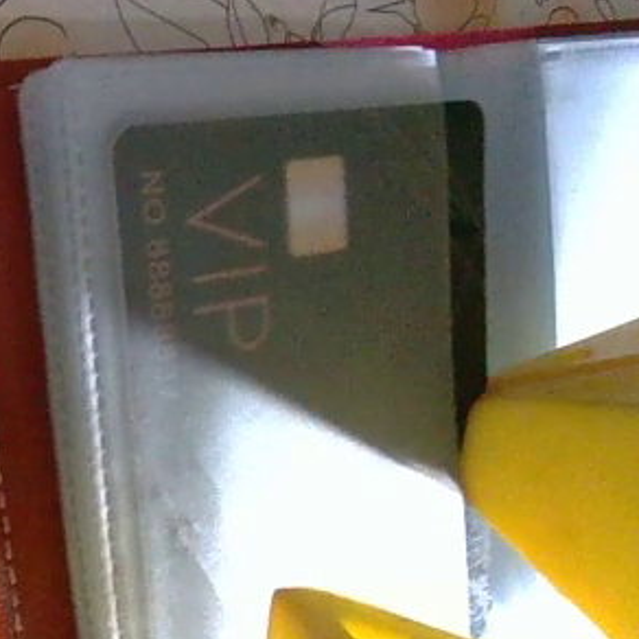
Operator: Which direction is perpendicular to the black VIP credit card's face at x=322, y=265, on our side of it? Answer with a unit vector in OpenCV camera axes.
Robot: (0.70, 0.07, -0.71)
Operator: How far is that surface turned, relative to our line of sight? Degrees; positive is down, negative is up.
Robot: 2
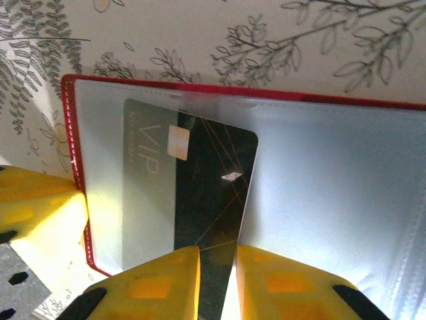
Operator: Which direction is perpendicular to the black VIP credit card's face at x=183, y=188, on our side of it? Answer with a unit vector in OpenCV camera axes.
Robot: (-0.42, 0.24, -0.88)
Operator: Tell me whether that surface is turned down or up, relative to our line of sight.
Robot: down
